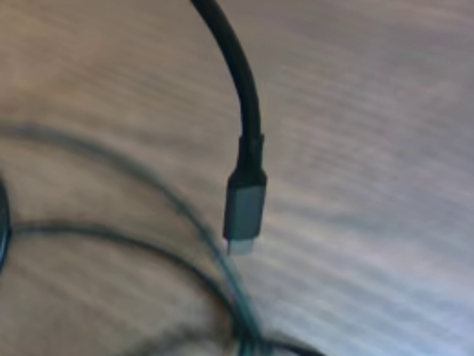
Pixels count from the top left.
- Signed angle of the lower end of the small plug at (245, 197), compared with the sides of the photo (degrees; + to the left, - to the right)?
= 7
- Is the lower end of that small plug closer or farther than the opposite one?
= Closer
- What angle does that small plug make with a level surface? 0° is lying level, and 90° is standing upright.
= 0 degrees
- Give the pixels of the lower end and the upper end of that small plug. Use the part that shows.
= (238, 255) and (252, 137)
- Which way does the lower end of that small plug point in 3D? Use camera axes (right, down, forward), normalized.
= [-0.08, 0.95, -0.31]
